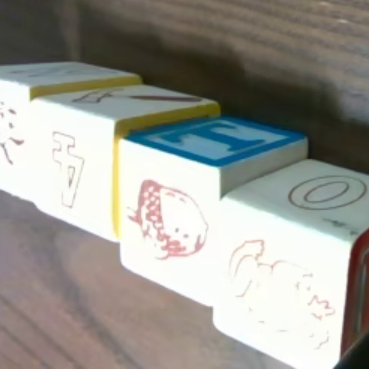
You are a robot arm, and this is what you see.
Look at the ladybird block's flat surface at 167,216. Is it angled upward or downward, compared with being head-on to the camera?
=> downward
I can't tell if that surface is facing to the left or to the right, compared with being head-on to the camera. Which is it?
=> to the left
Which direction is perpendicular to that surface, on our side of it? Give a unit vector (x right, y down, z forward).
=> (-0.74, 0.20, -0.65)
